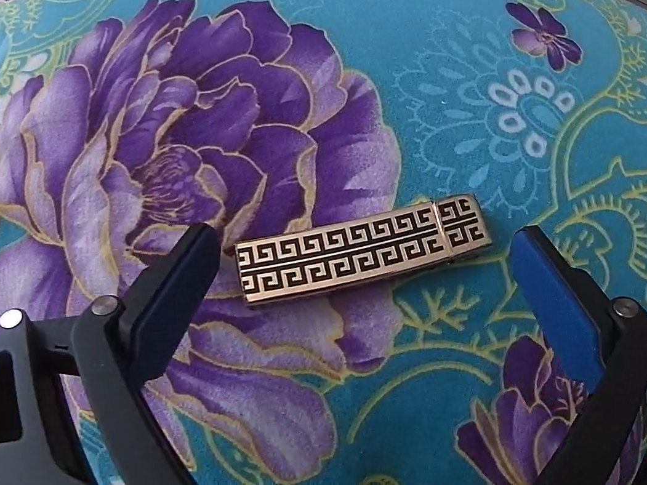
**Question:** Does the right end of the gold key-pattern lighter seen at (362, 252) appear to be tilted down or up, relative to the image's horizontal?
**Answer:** up

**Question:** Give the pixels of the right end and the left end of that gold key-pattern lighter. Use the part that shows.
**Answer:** (484, 217) and (237, 278)

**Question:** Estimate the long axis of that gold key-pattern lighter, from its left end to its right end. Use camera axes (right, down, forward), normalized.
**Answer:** [0.97, -0.23, 0.01]

